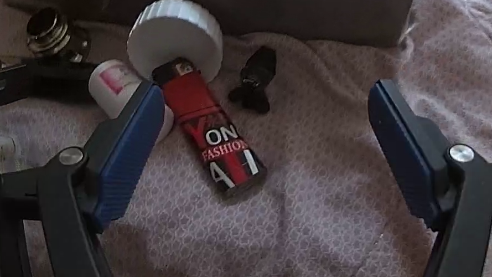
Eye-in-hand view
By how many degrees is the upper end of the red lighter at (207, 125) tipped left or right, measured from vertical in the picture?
Left by 31 degrees.

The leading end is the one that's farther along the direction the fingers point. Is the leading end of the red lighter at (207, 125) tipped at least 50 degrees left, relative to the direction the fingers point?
No.

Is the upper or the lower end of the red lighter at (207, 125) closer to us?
The lower end.

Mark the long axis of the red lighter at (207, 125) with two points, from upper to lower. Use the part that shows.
(169, 60) and (247, 188)

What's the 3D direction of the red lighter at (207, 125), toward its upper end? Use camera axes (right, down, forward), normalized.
[-0.52, -0.78, 0.34]

